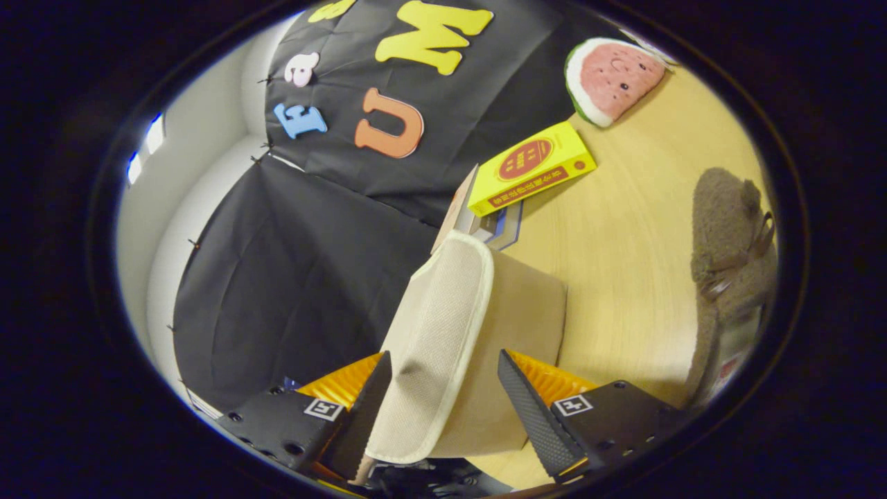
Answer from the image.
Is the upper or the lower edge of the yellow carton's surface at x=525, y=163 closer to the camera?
The lower edge
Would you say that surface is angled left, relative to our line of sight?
Yep
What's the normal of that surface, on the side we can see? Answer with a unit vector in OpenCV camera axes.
[-0.74, -0.48, -0.47]
